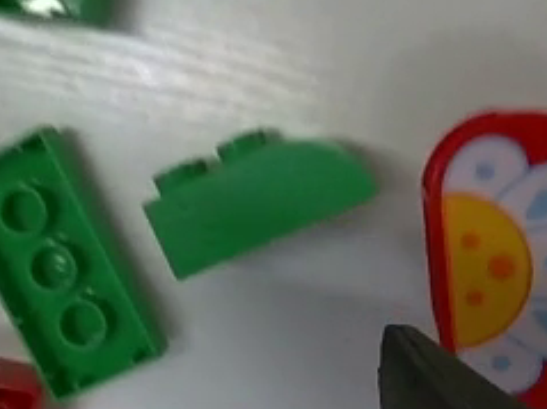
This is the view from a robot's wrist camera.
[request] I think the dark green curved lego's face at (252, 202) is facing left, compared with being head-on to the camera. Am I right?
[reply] Yes
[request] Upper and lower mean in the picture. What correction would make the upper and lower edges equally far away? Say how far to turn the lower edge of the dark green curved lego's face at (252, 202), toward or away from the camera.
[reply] Turn it away from the camera by 4 degrees
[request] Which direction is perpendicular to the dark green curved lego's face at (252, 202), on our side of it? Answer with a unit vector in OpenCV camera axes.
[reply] x=-0.19, y=-0.06, z=-0.98
